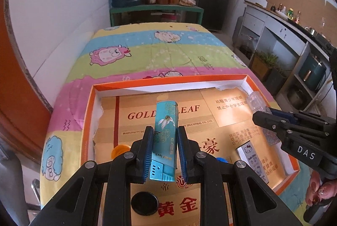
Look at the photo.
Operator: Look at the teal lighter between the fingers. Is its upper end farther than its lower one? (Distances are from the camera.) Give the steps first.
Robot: Ends: upper [167, 100]; lower [162, 181]
Axis, lower to upper (right, down, forward): [0.05, -0.89, 0.46]
Result: Yes
